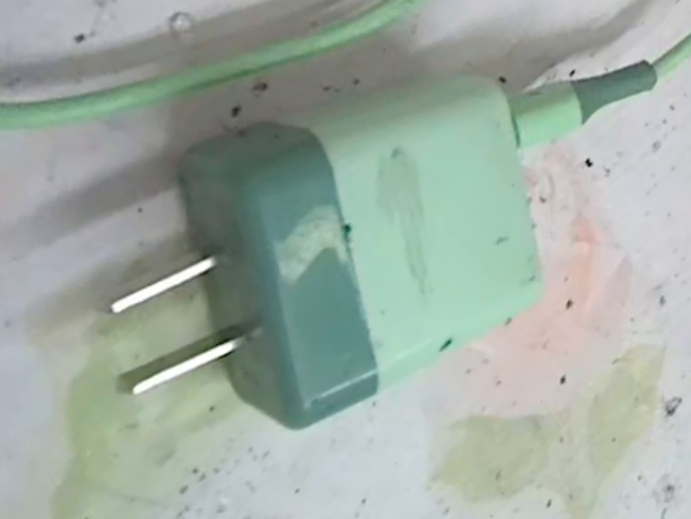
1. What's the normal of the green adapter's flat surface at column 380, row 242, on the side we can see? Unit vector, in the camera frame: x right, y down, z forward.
(0.41, 0.16, -0.90)
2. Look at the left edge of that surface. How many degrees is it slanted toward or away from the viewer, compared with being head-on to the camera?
26° toward the viewer
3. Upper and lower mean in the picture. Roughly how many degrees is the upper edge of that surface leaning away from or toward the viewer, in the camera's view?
10° toward the viewer
